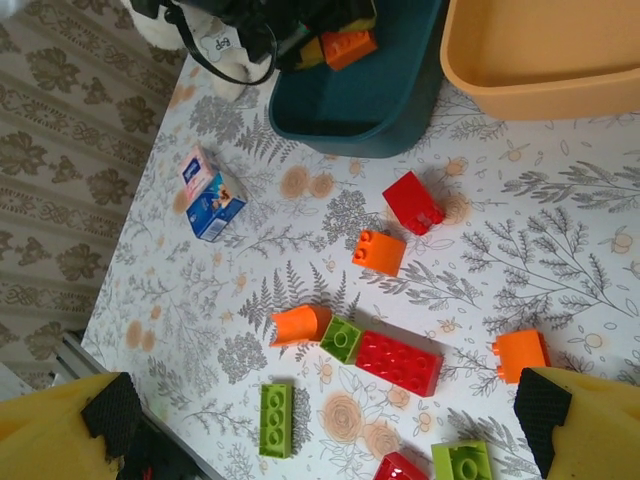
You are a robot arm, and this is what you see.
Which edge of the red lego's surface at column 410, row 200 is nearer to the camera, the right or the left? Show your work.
Normal (right, down, forward): x=-0.58, y=-0.25, z=-0.78
Result: right
